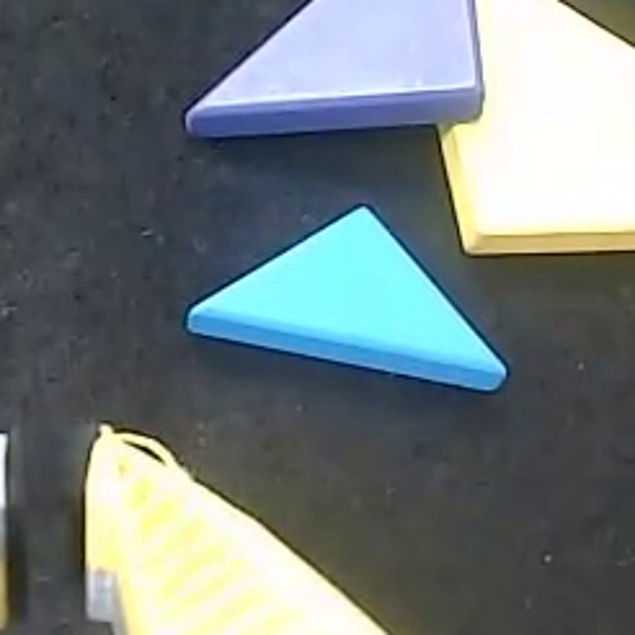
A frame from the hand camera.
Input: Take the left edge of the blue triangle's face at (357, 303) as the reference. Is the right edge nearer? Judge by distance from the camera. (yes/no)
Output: no
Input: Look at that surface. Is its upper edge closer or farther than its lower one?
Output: farther
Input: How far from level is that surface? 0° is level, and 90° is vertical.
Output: 2°
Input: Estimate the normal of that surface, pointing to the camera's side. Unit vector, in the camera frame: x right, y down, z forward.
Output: x=0.17, y=-0.37, z=-0.91
